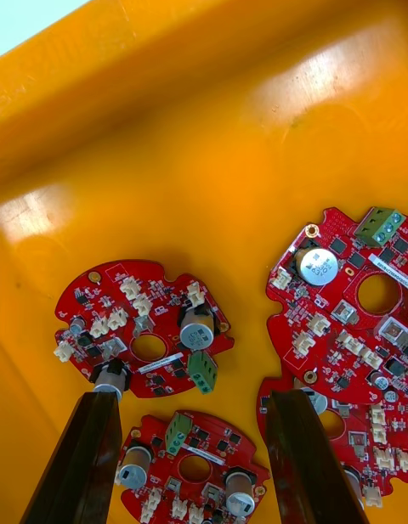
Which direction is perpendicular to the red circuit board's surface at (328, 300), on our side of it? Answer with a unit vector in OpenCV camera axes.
(-0.04, 0.11, -0.99)

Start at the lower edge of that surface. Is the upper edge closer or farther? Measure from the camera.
Closer

